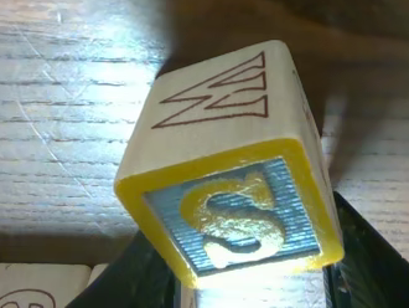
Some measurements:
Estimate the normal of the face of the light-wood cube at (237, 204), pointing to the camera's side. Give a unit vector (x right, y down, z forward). (-0.07, 0.63, -0.78)
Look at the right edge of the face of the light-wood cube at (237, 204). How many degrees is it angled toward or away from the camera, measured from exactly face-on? 0 degrees
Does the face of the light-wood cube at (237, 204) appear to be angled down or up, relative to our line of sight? Down
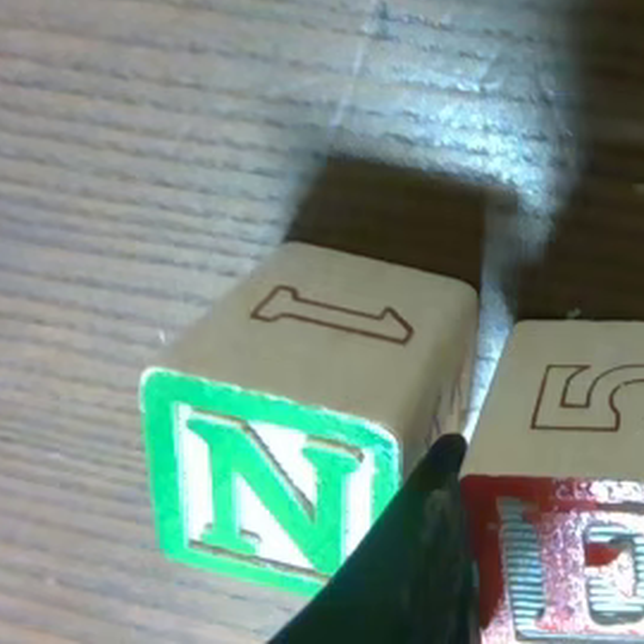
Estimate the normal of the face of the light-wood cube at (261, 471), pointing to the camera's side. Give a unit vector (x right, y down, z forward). (-0.43, 0.47, -0.77)
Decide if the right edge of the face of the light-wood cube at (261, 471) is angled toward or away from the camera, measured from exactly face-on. Toward
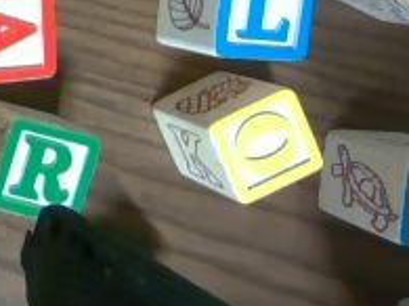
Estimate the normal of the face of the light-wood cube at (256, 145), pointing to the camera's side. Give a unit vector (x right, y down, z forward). (0.56, 0.25, -0.79)
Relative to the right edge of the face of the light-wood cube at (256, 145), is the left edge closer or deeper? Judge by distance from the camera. Closer
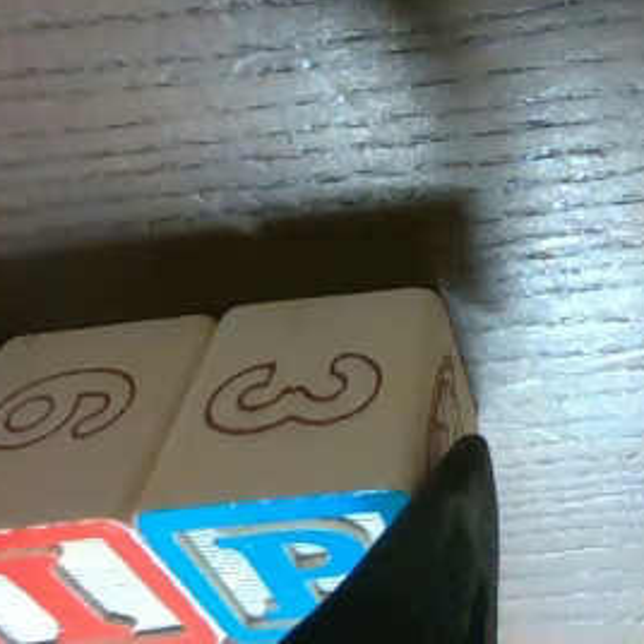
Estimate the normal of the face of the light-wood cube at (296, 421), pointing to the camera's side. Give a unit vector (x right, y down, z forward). (-0.30, -0.69, -0.66)
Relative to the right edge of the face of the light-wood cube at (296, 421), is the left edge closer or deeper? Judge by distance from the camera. Deeper
